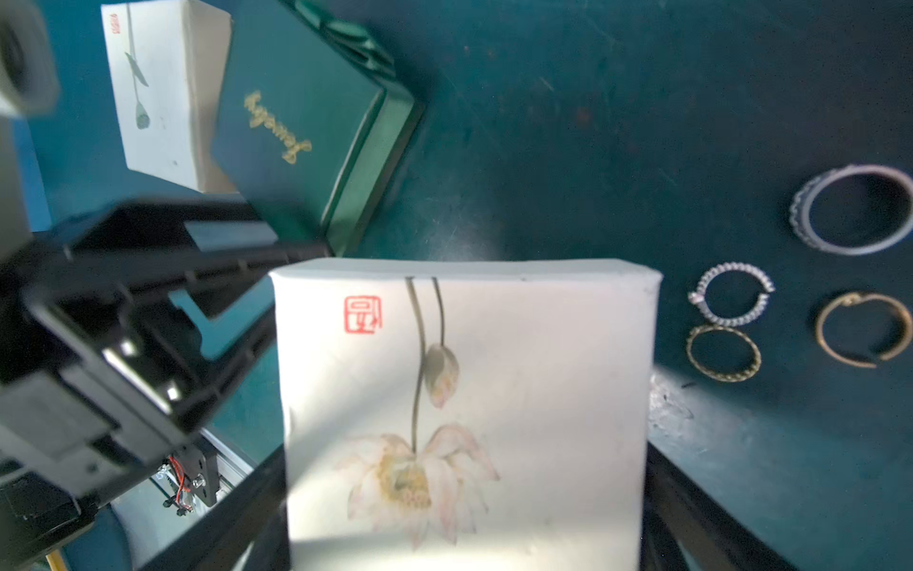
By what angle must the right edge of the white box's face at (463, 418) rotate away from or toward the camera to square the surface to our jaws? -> 0 degrees
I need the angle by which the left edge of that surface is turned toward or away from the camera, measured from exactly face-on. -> toward by 1 degree
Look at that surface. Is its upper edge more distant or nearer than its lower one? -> nearer
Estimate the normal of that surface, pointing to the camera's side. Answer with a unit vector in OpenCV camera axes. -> (0.00, 0.09, -1.00)
